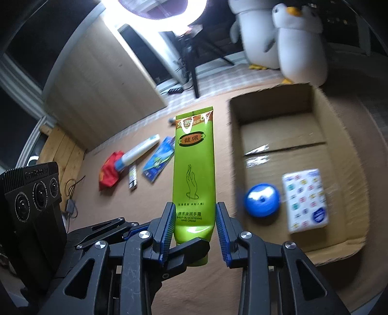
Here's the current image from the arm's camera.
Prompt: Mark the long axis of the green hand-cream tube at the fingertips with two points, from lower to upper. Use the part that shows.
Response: x=195, y=244 and x=194, y=106

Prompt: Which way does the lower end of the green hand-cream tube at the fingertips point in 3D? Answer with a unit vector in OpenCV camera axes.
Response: x=0.00, y=0.92, z=-0.38

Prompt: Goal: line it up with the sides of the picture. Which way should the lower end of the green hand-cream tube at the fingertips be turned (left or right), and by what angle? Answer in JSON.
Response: {"turn": "none", "degrees": 0}

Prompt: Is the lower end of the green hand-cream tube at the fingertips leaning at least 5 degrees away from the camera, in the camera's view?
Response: no

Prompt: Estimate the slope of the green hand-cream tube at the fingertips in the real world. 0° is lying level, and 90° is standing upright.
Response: 8 degrees

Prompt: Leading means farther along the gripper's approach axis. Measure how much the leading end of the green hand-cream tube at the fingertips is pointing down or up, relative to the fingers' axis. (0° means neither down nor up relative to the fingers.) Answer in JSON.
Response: {"direction": "up", "degrees": 56}

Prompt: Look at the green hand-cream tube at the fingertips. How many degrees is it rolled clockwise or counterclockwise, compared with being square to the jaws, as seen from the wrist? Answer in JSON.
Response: {"direction": "counterclockwise", "degrees": 1}

